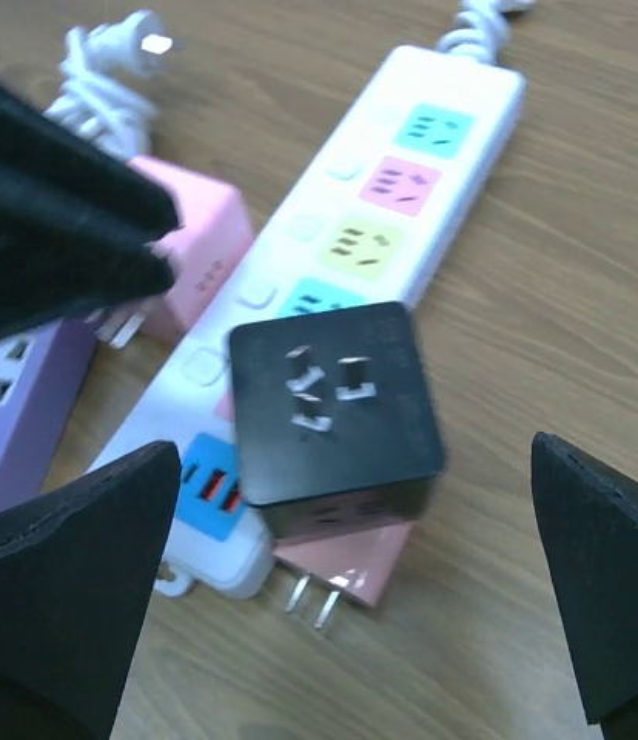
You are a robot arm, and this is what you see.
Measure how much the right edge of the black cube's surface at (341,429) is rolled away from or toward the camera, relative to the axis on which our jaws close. toward by 2 degrees
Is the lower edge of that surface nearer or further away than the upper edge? nearer
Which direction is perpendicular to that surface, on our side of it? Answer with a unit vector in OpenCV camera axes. [-0.12, -0.45, -0.88]
